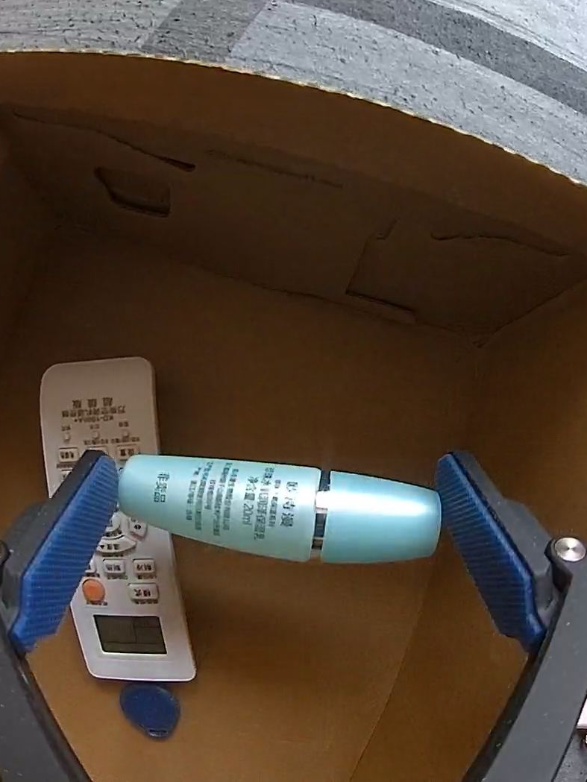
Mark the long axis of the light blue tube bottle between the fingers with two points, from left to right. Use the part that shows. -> (x=120, y=479) and (x=439, y=528)
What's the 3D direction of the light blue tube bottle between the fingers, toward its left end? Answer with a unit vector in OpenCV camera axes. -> x=-0.99, y=-0.14, z=0.06
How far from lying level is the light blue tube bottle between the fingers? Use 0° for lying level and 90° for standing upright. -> 6°
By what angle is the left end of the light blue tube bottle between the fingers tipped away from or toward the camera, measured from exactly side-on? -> away by 3°
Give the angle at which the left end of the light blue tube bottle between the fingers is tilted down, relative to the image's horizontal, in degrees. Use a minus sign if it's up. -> -9
